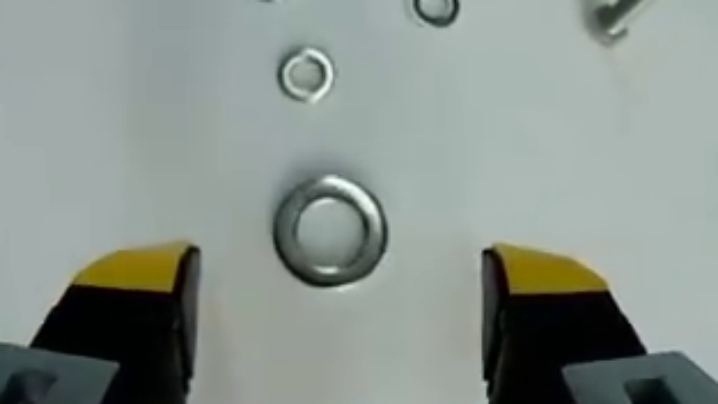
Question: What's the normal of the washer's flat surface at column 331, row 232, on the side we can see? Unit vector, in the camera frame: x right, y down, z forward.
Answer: [0.07, -0.08, -0.99]

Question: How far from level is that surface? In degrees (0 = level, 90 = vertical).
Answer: 0°.

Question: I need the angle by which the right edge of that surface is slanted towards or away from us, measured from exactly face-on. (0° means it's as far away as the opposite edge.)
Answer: 1° away.

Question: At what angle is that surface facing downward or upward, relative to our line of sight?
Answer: 1° up.

